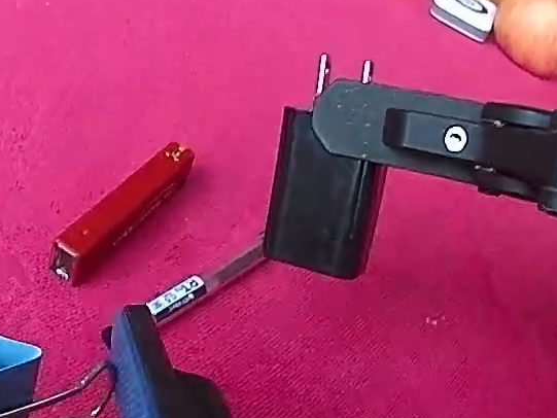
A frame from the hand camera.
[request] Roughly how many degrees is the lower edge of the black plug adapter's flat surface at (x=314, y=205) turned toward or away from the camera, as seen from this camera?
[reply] 5° away from the camera
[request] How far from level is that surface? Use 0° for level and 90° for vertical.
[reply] 69°
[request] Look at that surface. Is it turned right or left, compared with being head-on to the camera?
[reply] Left
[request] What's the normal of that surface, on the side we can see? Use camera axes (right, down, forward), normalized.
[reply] (-0.39, 0.09, -0.92)
